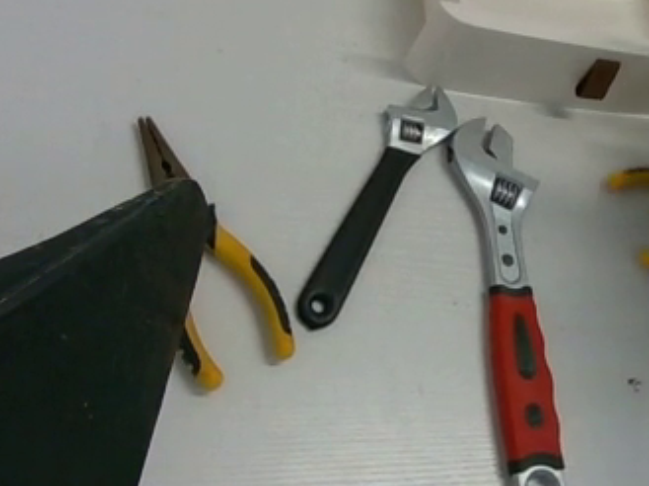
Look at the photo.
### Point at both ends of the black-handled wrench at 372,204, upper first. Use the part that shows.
437,87 and 305,326

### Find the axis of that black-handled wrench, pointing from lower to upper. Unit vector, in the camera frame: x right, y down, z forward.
[0.45, -0.78, 0.44]

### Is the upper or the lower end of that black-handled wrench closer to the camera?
The lower end

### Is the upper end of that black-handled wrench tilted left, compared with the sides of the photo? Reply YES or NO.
NO

